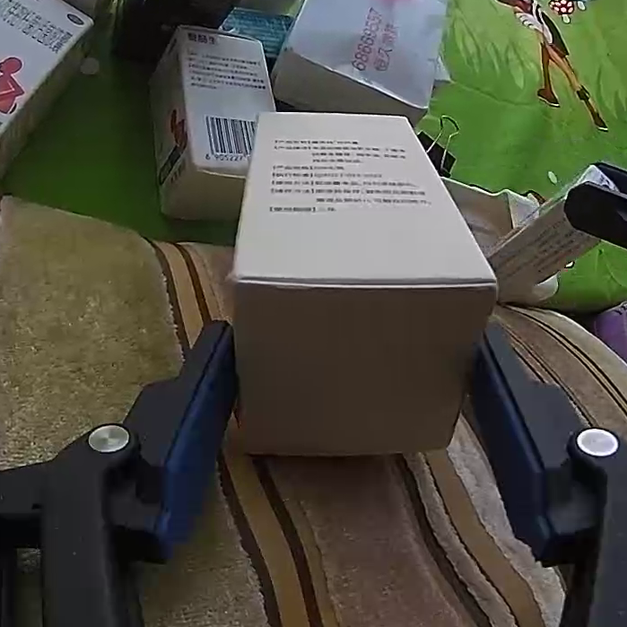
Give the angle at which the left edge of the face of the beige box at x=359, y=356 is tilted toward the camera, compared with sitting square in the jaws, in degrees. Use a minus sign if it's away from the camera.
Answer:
3
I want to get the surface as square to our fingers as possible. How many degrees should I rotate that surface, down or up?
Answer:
turn it up by 11 deg
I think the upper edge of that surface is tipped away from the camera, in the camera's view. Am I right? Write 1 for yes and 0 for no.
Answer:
0
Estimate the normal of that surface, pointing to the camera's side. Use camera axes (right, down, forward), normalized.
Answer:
(0.01, 0.63, -0.77)
